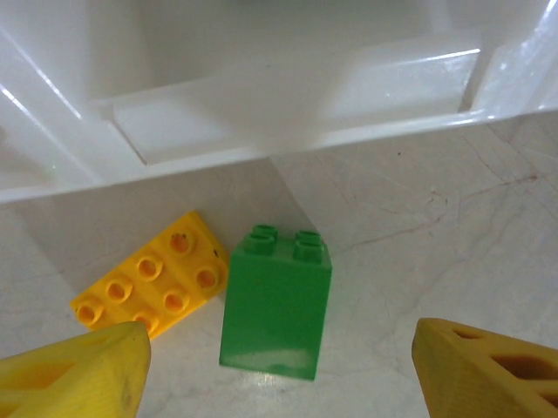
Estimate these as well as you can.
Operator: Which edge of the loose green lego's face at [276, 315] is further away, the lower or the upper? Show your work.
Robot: Normal (right, down, forward): (-0.08, 0.14, -0.99)
Result: lower
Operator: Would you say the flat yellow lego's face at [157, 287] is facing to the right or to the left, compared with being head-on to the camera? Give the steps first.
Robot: Normal (right, down, forward): (-0.11, 0.08, -0.99)
Result: left
